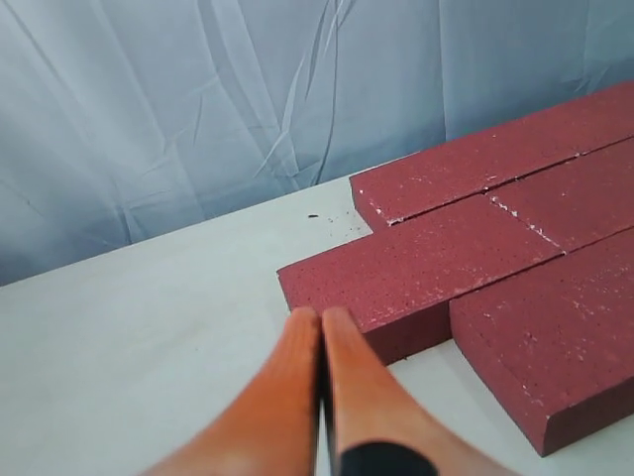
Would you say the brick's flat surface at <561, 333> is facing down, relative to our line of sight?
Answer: nope
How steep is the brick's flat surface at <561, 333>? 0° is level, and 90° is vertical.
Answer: 0 deg
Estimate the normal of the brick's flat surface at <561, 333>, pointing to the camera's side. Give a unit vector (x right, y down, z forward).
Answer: x=-0.19, y=-0.79, z=-0.59
